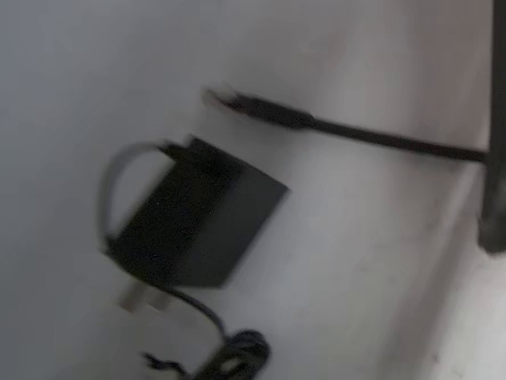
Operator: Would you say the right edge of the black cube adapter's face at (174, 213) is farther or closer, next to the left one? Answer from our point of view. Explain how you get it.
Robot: Normal (right, down, forward): (-0.48, -0.23, -0.85)
Result: closer
